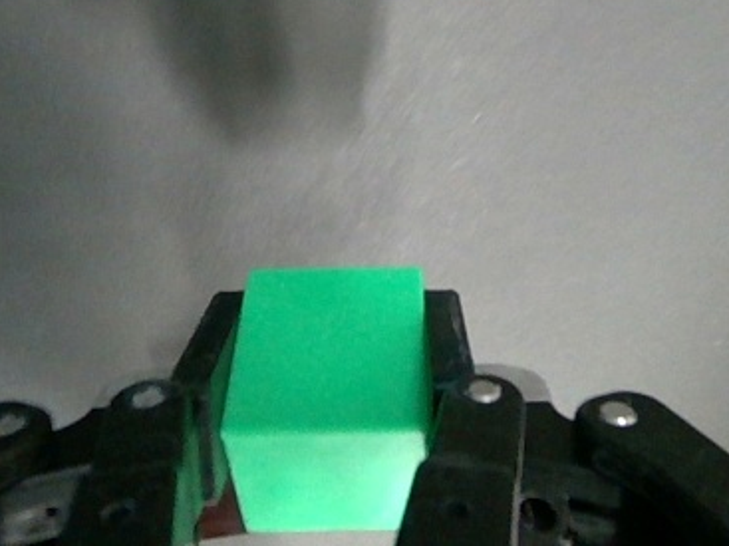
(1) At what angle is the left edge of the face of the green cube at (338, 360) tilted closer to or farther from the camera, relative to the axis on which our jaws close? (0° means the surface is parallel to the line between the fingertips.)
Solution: 2 degrees closer to the camera
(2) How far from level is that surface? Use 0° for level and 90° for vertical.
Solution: 88 degrees
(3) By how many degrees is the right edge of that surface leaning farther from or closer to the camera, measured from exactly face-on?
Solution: 2 degrees closer to the camera
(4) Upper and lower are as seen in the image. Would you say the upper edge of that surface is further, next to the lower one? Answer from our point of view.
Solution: Yes
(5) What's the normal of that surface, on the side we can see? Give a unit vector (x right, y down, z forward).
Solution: x=-0.01, y=-0.66, z=-0.75
